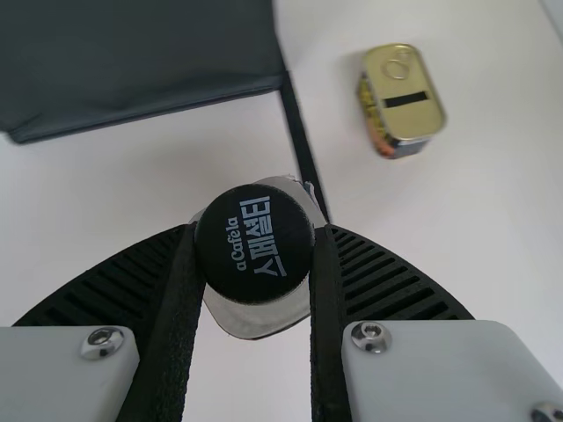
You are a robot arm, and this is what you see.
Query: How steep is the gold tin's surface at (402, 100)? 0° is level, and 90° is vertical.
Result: 2 degrees
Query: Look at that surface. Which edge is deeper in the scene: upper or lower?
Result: the upper edge
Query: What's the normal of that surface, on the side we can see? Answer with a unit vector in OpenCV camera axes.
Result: [-0.06, -0.28, -0.96]
